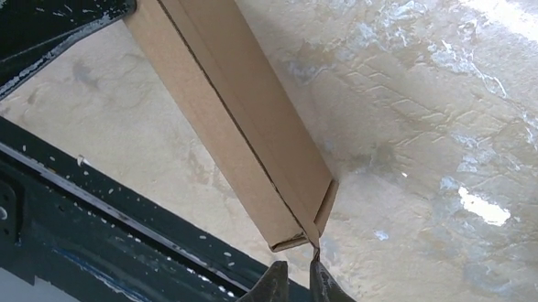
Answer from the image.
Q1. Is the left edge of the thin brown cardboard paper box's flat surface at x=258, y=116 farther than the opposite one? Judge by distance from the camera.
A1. No

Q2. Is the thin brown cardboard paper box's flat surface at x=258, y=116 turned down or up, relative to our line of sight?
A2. Up

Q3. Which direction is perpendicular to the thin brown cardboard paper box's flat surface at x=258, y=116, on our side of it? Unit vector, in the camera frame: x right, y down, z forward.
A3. [0.79, -0.46, -0.39]

